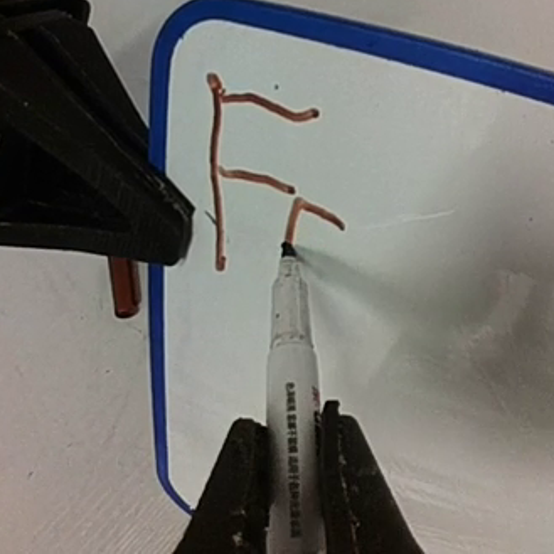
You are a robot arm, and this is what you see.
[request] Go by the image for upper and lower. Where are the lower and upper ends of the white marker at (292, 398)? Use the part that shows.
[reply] (298, 553) and (287, 243)
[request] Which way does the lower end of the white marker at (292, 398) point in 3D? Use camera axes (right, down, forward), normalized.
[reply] x=0.00, y=0.55, z=-0.83
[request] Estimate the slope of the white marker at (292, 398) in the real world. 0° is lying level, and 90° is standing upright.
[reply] 31°
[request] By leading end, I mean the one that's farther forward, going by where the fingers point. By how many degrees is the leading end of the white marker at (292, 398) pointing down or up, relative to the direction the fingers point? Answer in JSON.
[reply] {"direction": "down", "degrees": 5}
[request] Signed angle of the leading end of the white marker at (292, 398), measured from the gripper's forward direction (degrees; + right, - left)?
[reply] -1
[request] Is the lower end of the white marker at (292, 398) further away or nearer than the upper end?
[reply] nearer
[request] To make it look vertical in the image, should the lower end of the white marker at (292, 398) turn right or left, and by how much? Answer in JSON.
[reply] {"turn": "left", "degrees": 2}
